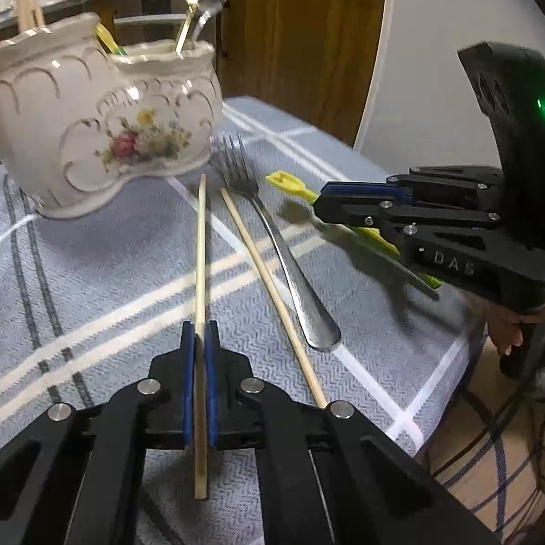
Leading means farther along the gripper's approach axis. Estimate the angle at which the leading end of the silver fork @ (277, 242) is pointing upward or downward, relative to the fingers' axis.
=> 36° up
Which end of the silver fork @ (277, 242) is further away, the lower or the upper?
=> Upper
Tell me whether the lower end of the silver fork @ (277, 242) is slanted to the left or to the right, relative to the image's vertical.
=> Right
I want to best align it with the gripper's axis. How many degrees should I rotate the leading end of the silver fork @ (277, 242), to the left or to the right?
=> Turn it 15° right
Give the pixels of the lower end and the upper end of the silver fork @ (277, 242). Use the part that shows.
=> (328, 349) and (218, 138)
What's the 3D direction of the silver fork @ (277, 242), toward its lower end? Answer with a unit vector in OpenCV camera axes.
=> x=0.36, y=0.78, z=-0.51
